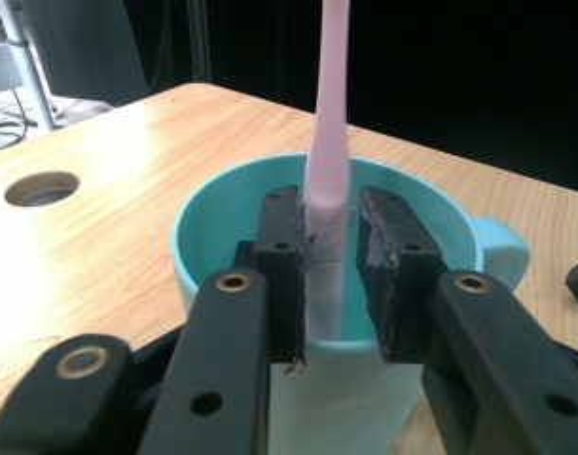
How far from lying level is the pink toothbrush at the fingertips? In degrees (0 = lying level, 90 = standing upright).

69°.

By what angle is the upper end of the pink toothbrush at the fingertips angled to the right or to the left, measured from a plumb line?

4° left.

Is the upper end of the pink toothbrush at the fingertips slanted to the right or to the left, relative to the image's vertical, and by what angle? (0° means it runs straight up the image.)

2° right.

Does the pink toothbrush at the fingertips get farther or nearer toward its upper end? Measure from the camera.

Nearer.

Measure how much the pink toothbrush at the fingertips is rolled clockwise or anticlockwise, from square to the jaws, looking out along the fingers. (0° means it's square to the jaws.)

1° clockwise.

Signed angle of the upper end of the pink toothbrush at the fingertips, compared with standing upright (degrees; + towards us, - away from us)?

-21

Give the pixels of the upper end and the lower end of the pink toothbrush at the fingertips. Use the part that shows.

[336, 0] and [322, 339]

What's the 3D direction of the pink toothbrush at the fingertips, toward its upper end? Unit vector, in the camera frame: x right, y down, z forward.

[0.01, -0.96, -0.27]

